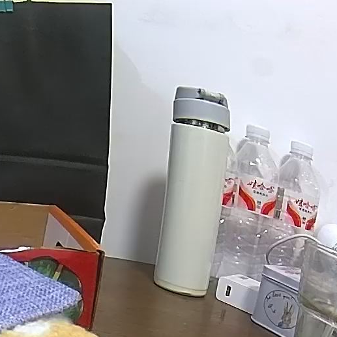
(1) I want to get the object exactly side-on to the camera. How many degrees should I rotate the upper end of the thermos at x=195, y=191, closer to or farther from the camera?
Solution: turn it closer to the camera by 1 degree
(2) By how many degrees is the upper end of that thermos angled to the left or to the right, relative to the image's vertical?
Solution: right by 7 degrees
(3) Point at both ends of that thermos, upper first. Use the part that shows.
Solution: x=204, y=88 and x=178, y=294
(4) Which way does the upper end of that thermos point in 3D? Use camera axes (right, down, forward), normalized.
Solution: (0.16, -0.99, 0.04)
